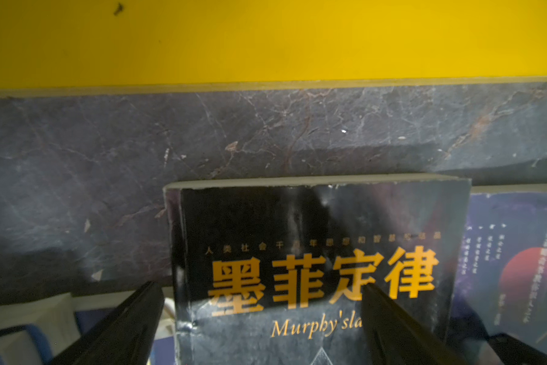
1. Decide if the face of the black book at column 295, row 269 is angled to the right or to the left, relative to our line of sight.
Right.
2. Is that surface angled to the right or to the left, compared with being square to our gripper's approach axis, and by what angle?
8° right.
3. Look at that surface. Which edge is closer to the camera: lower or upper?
Upper.
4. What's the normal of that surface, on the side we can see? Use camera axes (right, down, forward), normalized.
x=0.20, y=0.19, z=-0.96
